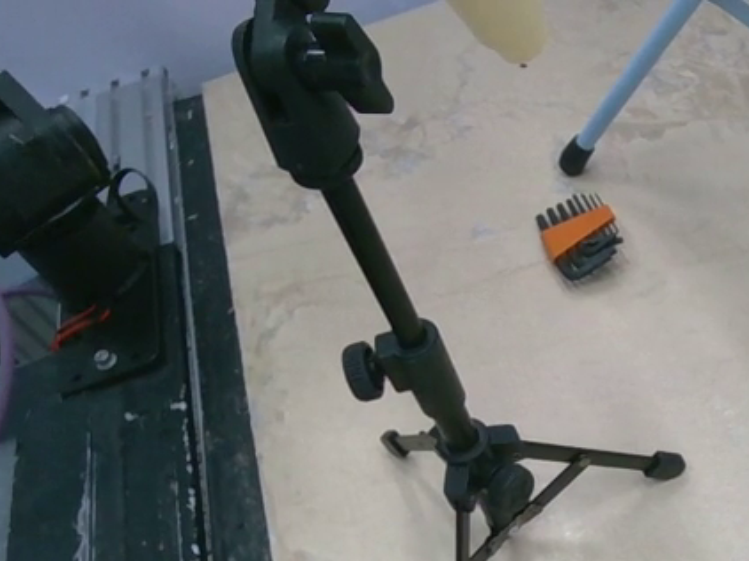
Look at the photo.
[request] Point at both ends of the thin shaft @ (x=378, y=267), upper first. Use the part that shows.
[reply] (x=337, y=183) and (x=416, y=345)
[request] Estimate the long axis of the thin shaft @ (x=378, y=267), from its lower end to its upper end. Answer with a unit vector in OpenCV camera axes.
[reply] [-0.32, -0.66, -0.68]
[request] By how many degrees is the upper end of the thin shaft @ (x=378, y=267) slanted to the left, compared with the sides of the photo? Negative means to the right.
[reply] 26
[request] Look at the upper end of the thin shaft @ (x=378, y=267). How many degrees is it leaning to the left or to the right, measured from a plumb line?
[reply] To the left by 1 deg.
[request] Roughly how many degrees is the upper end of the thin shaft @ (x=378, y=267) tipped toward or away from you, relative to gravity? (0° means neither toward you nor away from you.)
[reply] Toward me by 2 deg.
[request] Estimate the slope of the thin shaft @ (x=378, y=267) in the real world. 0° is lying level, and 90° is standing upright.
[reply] 88 deg.
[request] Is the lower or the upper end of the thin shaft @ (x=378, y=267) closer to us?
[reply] The upper end.
